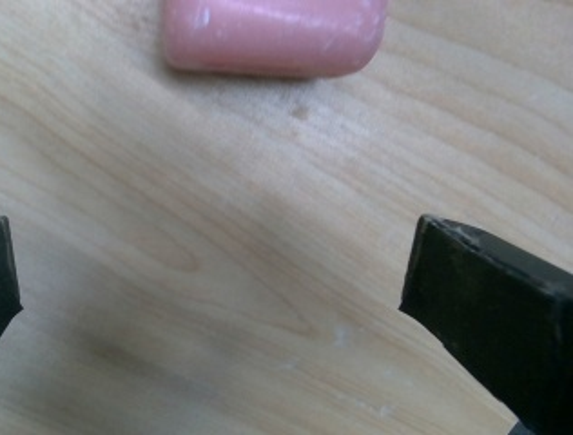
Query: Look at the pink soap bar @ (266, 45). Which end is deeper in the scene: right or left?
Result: right
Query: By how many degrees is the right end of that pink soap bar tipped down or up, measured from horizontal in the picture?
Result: 1° down
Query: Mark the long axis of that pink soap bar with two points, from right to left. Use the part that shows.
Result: (381, 47) and (160, 44)
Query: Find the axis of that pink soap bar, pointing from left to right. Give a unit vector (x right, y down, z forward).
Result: x=0.96, y=0.00, z=0.28
